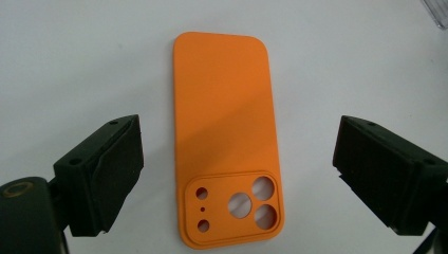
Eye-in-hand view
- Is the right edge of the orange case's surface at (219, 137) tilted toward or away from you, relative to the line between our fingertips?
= Away
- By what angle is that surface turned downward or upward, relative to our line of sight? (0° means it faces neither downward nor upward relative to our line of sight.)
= Up by 9°
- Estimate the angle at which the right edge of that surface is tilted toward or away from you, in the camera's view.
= Away by 13°
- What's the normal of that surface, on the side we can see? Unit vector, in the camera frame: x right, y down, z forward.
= x=0.23, y=-0.20, z=-0.95
